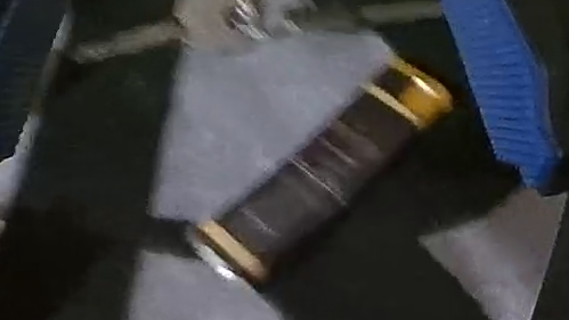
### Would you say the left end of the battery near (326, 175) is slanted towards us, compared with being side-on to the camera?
Yes.

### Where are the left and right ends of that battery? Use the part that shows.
(218, 272) and (427, 70)

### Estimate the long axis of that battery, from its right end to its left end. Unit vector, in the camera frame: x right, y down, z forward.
x=-0.69, y=0.68, z=-0.26

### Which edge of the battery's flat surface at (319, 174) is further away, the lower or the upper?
The upper edge.

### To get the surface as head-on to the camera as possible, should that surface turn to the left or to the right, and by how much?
Turn it to the left by 2°.

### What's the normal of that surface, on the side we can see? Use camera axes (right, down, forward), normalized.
x=-0.01, y=-0.36, z=-0.93

